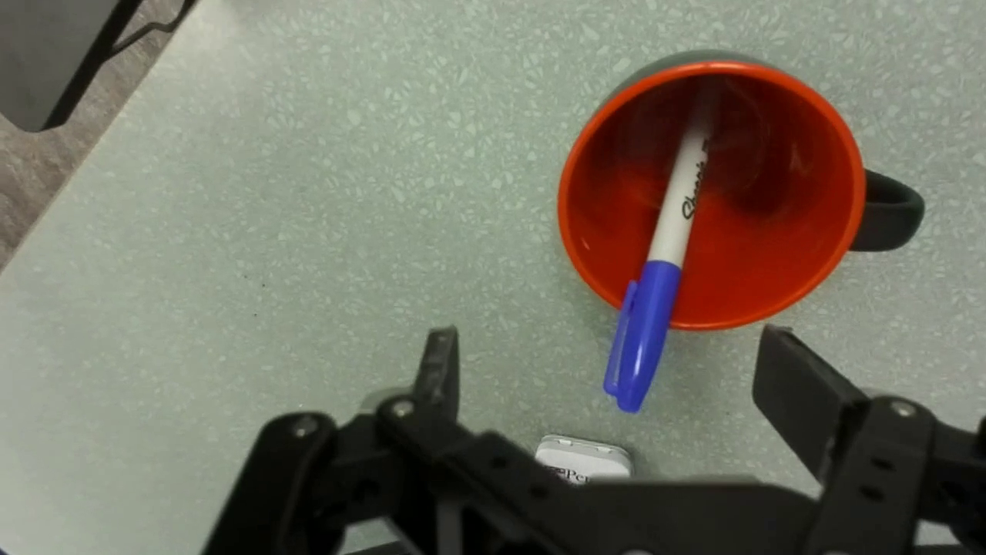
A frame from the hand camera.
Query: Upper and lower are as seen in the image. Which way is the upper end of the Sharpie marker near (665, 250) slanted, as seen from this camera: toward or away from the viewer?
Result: Away.
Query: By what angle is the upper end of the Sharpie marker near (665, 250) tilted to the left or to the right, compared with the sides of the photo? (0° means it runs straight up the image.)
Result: 16 deg right.
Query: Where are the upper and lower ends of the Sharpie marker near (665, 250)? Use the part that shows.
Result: (715, 80) and (620, 409)
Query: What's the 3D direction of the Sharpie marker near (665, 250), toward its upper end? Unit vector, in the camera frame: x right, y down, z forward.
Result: [0.34, -0.90, 0.27]
